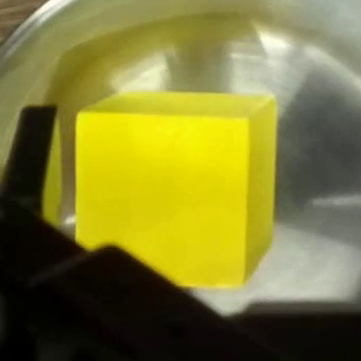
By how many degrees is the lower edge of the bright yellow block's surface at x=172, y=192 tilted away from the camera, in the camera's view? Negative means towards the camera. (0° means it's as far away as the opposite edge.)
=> 18
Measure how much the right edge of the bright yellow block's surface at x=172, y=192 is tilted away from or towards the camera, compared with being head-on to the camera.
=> Towards the camera by 2 degrees.
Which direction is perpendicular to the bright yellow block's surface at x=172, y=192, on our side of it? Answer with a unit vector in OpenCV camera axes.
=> x=-0.03, y=0.30, z=-0.95
